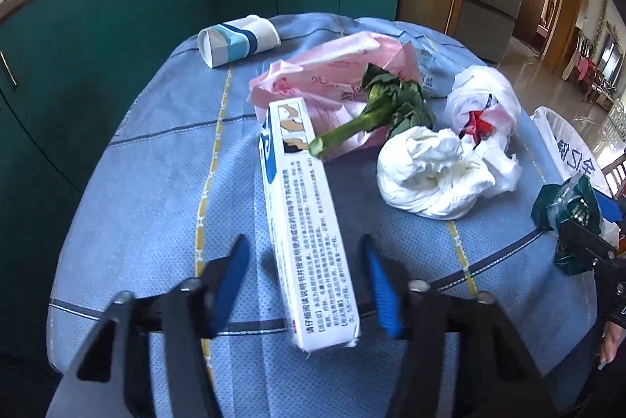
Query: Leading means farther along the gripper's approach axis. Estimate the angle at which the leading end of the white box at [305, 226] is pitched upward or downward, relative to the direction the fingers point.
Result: 40 deg up
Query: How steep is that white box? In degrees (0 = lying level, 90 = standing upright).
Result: 1 deg
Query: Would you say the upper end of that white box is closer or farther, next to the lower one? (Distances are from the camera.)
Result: Farther
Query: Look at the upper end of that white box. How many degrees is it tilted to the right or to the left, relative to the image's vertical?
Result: 12 deg left
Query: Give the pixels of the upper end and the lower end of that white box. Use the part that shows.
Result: [279, 100] and [331, 350]
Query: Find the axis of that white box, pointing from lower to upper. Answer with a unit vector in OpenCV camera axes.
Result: (-0.20, -0.87, 0.44)
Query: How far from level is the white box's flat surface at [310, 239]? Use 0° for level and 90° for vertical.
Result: 2 deg
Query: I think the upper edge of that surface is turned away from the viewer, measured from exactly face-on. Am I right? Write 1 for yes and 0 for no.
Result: 1
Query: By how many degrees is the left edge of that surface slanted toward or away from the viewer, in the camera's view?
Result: 1 deg toward
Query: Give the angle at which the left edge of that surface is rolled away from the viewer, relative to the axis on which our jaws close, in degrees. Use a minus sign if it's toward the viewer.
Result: 1
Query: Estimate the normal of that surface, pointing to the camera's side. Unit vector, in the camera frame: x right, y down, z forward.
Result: (0.03, -0.45, -0.89)
